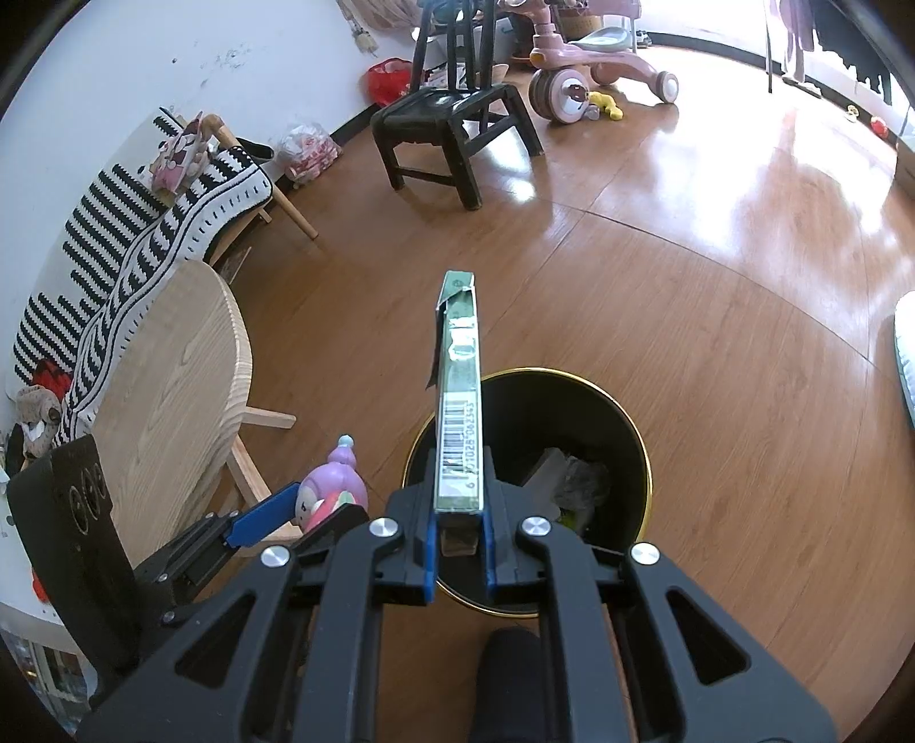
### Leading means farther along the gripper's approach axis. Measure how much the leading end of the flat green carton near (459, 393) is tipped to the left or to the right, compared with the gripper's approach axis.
1 degree left

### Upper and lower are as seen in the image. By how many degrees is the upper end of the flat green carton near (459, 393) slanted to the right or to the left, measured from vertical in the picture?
1 degree left

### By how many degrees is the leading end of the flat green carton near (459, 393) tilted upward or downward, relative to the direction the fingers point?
35 degrees up

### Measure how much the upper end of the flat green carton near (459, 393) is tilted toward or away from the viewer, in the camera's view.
43 degrees away

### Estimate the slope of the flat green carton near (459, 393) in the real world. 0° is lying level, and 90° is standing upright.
13 degrees

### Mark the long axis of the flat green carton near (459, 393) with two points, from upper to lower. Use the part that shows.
(457, 271) and (460, 516)

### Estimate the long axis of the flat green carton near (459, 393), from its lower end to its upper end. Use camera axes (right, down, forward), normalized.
x=-0.01, y=-0.75, z=0.66

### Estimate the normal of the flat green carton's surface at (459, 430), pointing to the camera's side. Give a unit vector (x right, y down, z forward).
x=0.00, y=-0.66, z=-0.75

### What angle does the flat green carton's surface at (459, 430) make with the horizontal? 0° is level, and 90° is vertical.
24 degrees

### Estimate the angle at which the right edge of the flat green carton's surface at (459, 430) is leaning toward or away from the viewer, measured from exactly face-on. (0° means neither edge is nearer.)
0 degrees

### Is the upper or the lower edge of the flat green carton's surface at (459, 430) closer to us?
lower

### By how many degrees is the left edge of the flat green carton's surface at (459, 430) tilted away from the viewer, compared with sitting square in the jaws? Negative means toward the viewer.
0

